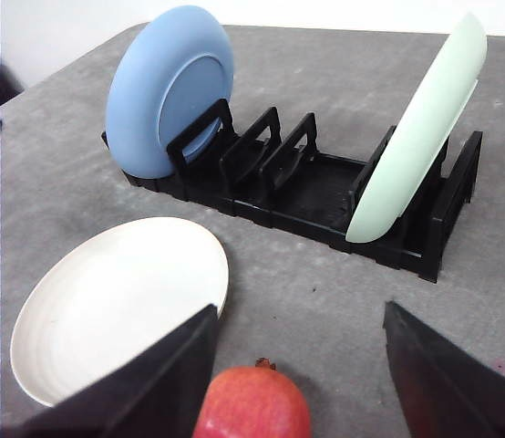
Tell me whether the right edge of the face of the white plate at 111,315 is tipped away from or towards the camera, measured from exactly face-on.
Towards
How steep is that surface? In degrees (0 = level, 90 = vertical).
1°
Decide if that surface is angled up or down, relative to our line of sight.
Up
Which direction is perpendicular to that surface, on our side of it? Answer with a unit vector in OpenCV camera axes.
[-0.25, -0.69, -0.68]
